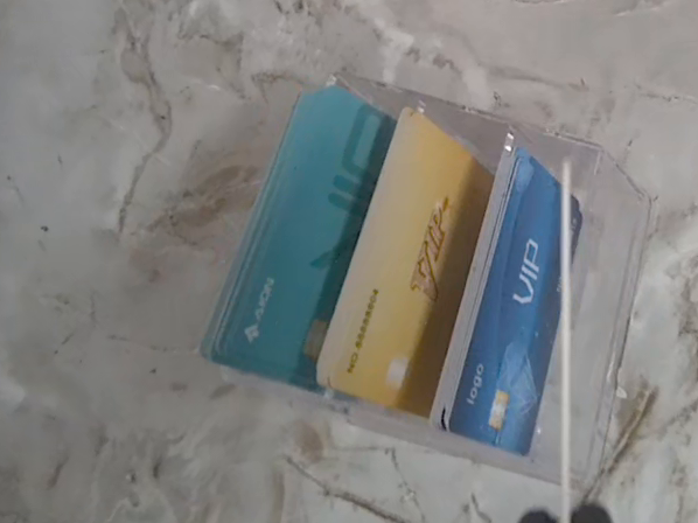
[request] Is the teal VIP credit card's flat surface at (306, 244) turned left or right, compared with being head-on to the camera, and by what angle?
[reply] 22 deg right
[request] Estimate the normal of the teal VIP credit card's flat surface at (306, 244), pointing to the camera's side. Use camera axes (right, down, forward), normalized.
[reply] x=0.41, y=-0.02, z=-0.91
